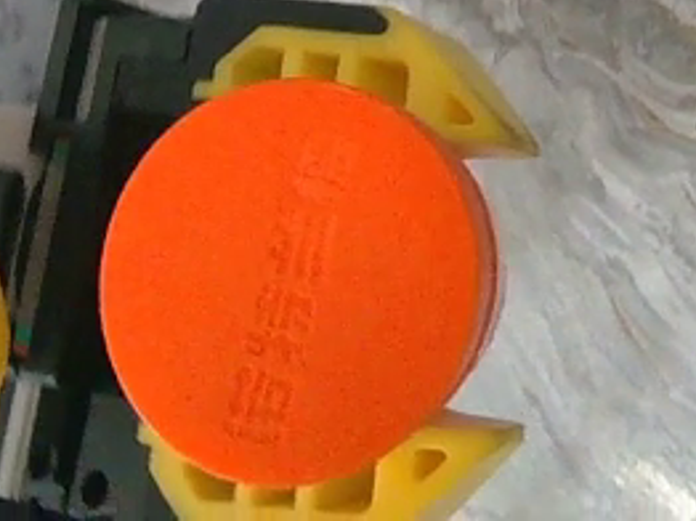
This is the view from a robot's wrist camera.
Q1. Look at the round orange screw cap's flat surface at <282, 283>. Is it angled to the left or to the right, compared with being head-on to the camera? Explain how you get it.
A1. Normal (right, down, forward): [-0.13, 0.03, -0.99]
Result: Left

